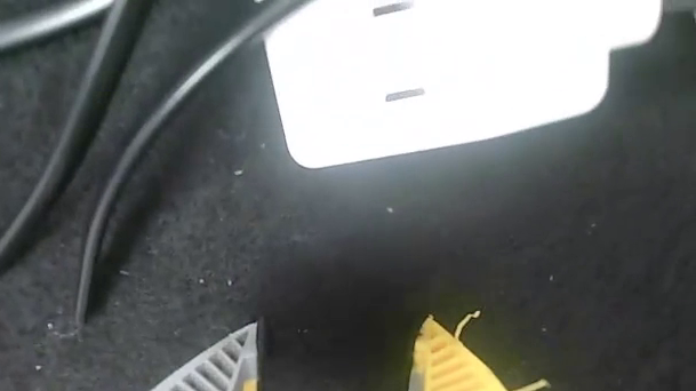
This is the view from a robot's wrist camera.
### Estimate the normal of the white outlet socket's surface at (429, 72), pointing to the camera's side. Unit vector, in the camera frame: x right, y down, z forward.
x=0.00, y=0.29, z=-0.96

